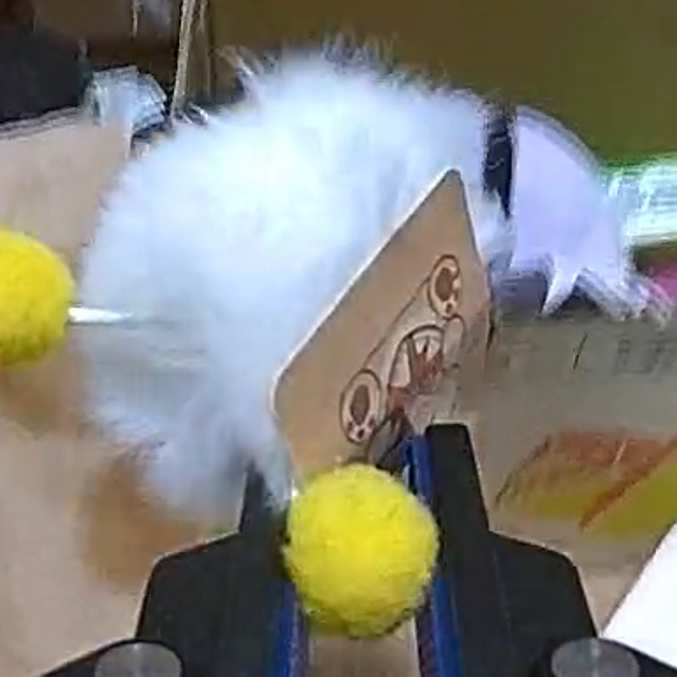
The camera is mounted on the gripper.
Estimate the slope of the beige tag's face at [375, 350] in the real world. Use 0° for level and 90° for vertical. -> 76°
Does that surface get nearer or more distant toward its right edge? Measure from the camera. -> more distant
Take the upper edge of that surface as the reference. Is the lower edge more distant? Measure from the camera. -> yes
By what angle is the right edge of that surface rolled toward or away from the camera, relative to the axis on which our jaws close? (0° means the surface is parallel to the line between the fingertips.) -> away by 58°
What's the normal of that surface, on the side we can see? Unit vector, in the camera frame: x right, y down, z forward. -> (0.84, 0.22, -0.49)
